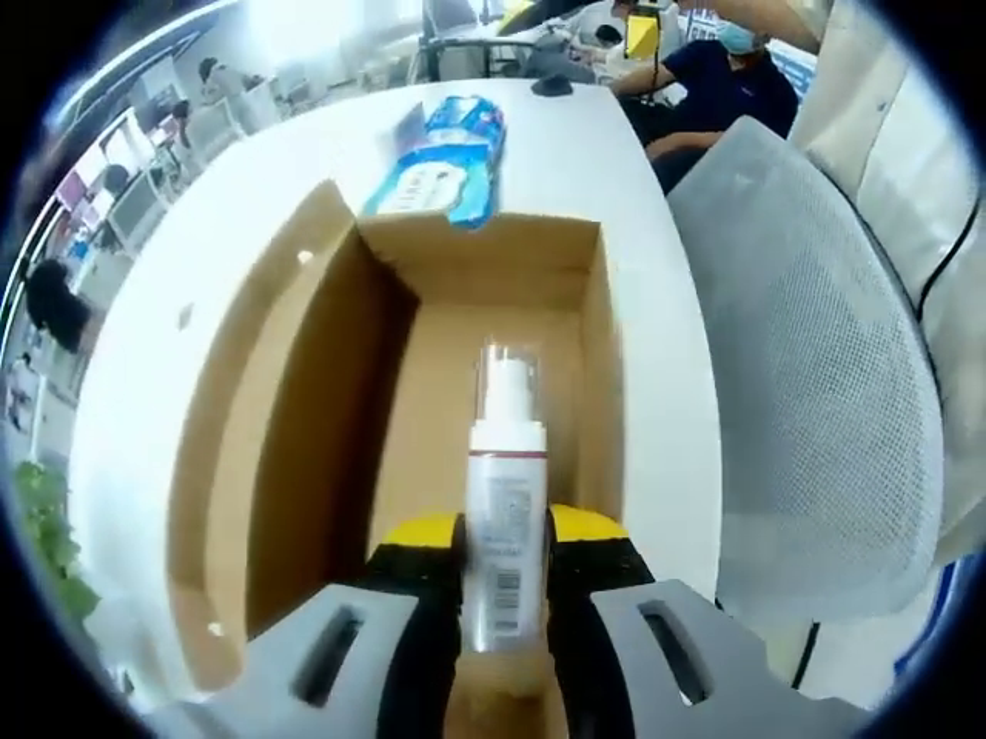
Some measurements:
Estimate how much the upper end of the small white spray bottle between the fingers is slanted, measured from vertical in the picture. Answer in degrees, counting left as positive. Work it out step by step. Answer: Ends: upper (509, 344); lower (500, 653)
Result: -2
